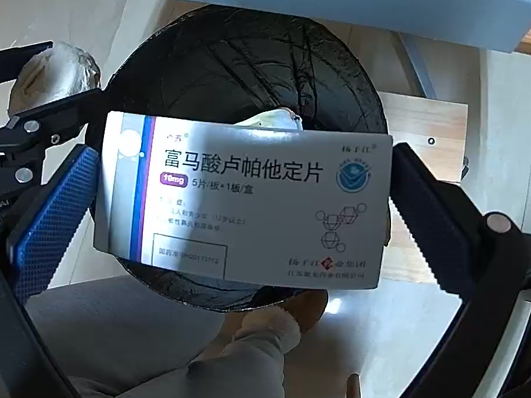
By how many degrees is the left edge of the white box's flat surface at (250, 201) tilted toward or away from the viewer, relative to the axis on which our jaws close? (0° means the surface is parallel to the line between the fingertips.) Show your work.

Normal (right, down, forward): x=-0.07, y=0.10, z=-0.99
Line between the fingertips: x=1.00, y=-0.01, z=0.06
Result: Away by 8°

